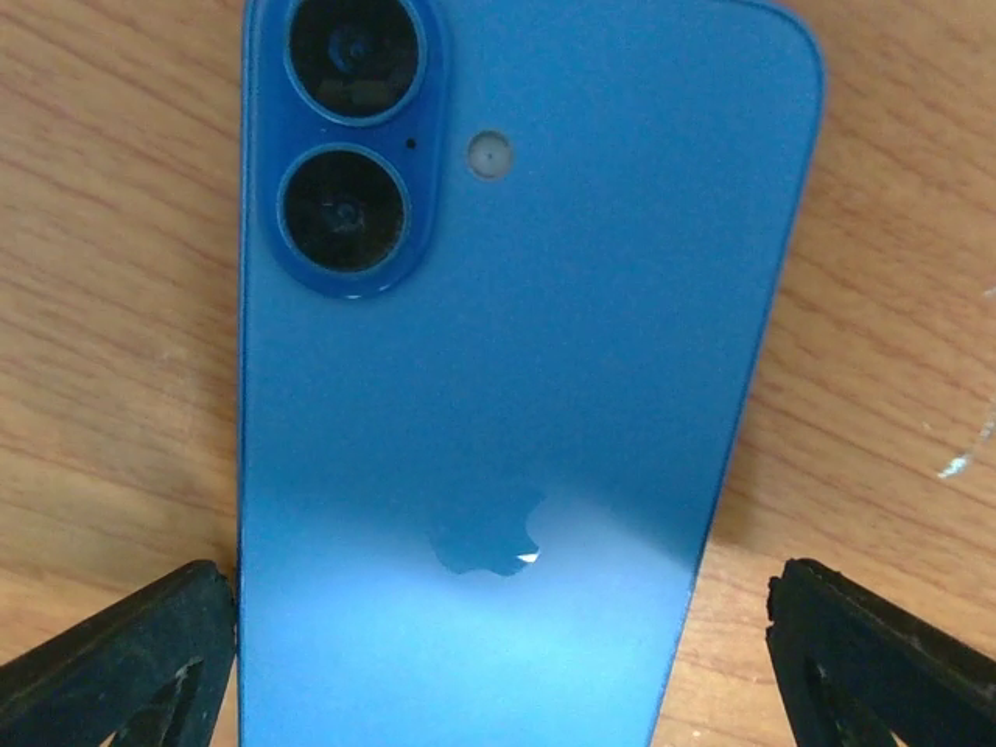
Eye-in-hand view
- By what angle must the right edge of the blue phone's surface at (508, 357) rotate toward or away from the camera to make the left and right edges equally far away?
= turn it 6 deg toward the camera
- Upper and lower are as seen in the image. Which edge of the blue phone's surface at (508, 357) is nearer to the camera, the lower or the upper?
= upper
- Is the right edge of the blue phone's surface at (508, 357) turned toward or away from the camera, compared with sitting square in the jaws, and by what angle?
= 5 deg away
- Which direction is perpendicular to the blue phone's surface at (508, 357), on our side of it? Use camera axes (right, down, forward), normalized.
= (0.09, 0.33, -0.94)
